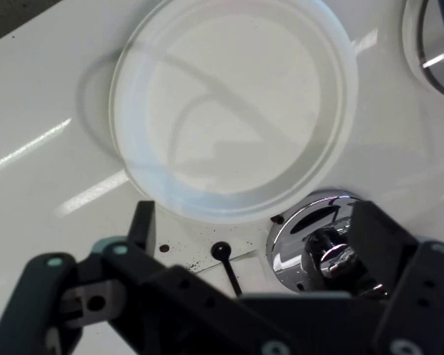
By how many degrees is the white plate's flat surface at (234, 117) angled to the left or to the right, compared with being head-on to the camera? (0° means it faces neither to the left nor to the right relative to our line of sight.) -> 14 degrees to the right
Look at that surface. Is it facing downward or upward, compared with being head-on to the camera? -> Downward
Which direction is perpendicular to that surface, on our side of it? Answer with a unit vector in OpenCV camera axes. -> (0.21, 0.40, -0.89)
